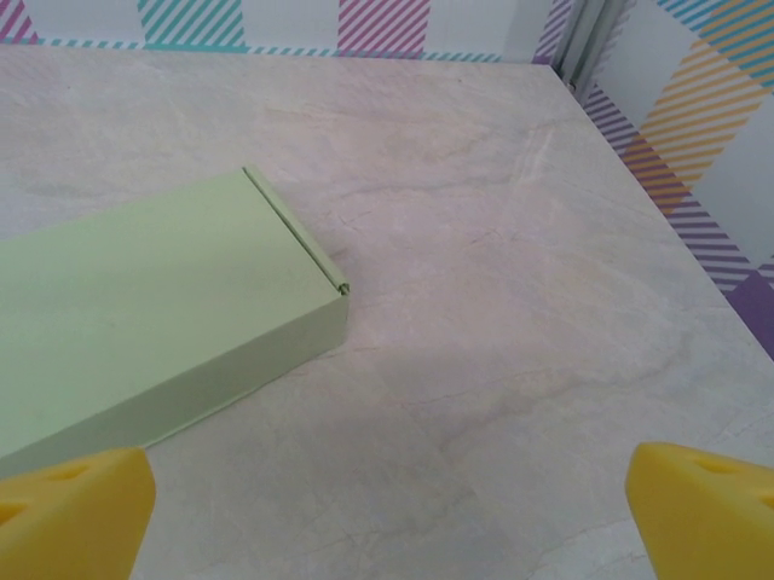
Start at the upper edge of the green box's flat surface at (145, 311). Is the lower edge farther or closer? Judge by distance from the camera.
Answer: closer
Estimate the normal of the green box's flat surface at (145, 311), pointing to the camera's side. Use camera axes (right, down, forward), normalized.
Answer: (0.14, -0.61, -0.78)
